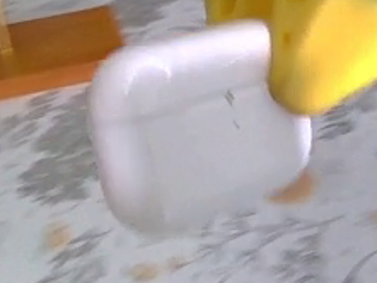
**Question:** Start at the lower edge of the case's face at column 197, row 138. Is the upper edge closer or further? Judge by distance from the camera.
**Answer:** Closer

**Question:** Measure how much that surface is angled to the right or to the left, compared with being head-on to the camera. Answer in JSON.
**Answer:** {"direction": "right", "degrees": 26}

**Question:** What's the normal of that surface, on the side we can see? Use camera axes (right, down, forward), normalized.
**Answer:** x=0.42, y=0.20, z=-0.88

